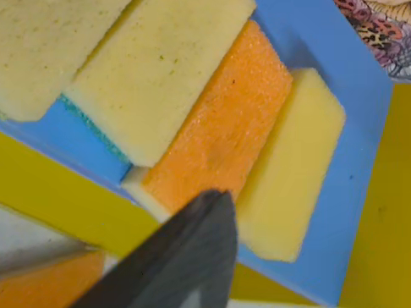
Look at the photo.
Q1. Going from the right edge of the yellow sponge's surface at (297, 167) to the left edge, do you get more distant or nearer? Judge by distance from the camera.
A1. Nearer

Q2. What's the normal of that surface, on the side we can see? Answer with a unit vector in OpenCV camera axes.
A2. (0.72, 0.09, -0.68)

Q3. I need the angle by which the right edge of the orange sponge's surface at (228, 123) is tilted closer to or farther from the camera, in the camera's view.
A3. 48 degrees farther

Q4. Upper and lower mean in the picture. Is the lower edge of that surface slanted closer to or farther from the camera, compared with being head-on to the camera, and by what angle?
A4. 5 degrees farther

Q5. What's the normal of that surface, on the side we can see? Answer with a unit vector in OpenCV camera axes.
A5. (0.72, 0.08, -0.69)

